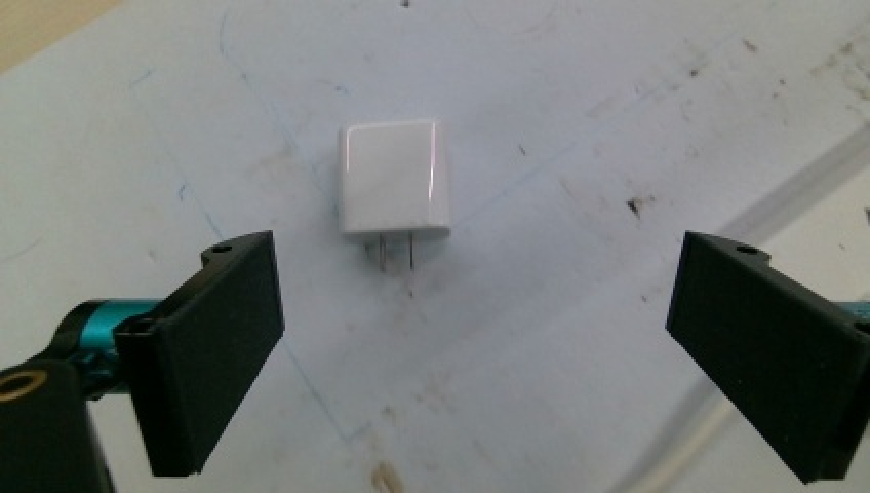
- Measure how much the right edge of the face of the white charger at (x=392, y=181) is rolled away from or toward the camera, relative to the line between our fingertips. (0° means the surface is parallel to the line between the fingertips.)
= Toward the camera by 2 degrees
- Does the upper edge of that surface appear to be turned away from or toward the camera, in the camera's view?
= Away from the camera
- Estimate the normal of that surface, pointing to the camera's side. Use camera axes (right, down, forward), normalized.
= (-0.03, -0.20, -0.98)
